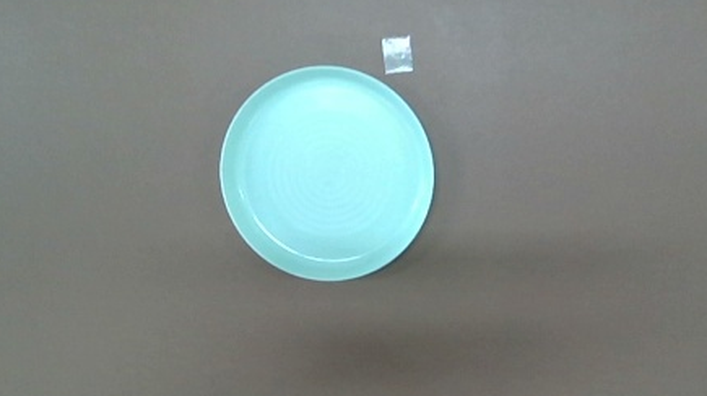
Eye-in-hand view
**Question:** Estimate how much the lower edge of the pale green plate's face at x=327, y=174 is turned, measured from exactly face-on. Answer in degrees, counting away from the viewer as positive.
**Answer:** 5

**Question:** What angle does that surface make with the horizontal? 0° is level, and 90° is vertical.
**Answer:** 0°

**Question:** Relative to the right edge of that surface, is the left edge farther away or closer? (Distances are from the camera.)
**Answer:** farther away

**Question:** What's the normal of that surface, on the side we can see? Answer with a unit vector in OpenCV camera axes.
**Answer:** [-0.11, 0.12, -0.99]

